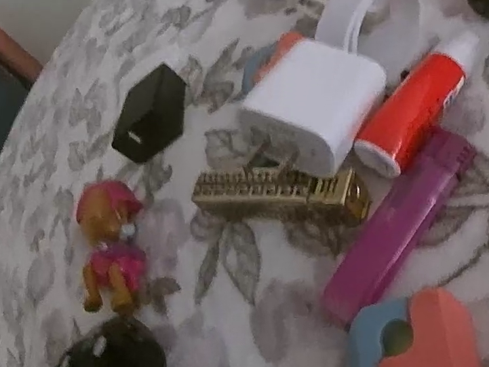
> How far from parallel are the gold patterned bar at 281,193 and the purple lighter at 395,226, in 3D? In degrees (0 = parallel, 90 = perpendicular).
65°
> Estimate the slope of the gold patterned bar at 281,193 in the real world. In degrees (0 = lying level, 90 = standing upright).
0°
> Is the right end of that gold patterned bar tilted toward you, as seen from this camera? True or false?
true
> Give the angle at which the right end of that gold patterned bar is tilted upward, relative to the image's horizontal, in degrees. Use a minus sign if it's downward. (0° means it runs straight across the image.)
-1
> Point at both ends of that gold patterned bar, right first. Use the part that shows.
371,196 and 192,194
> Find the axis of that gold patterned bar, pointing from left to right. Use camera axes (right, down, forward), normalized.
x=0.75, y=0.00, z=-0.66
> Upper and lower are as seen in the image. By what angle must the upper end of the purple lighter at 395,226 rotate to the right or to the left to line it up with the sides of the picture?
turn it 35° to the left
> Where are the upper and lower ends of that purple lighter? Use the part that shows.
460,135 and 333,319
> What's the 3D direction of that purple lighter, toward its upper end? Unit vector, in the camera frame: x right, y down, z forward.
x=0.57, y=-0.82, z=-0.01
